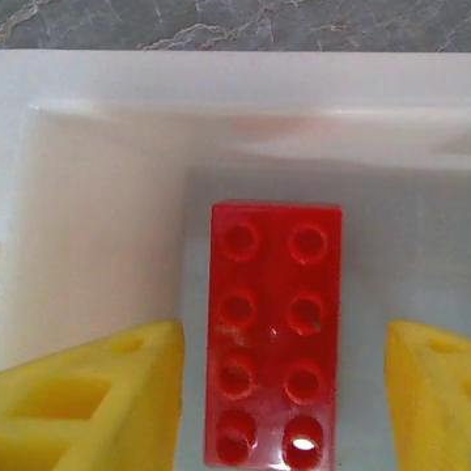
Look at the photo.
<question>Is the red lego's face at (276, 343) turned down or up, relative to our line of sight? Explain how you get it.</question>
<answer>Normal (right, down, forward): x=-0.12, y=0.10, z=-0.99
Result: Down.</answer>
